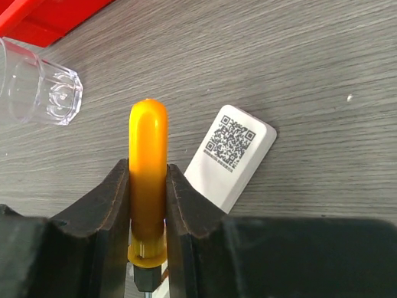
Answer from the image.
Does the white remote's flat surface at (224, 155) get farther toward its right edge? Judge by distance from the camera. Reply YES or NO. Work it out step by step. Normal (right, down, forward): [-0.53, -0.09, -0.84]
Result: NO
